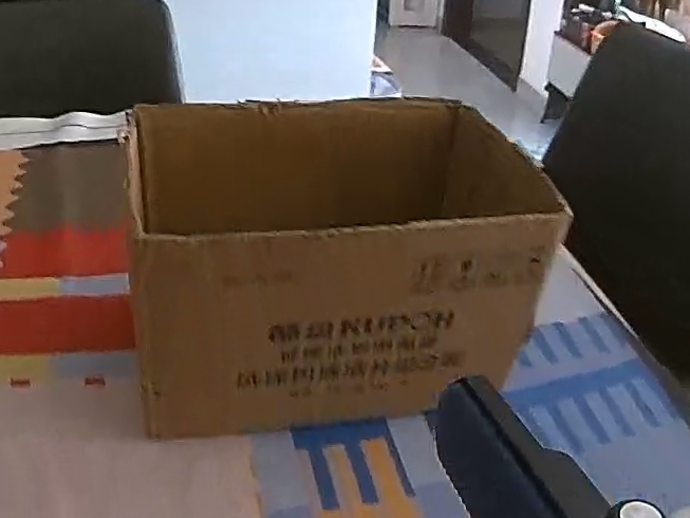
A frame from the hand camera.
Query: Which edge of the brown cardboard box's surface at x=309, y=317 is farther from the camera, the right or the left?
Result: right
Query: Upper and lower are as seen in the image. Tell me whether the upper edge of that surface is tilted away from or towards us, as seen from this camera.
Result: towards
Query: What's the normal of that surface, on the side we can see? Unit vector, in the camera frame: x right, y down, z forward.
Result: (0.24, 0.61, -0.75)
